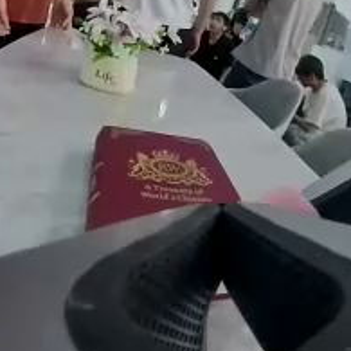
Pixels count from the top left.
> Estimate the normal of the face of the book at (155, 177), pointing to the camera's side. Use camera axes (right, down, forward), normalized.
x=0.26, y=-0.77, z=-0.58
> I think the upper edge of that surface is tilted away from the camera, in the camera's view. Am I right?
yes
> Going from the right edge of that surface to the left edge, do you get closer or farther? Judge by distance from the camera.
closer
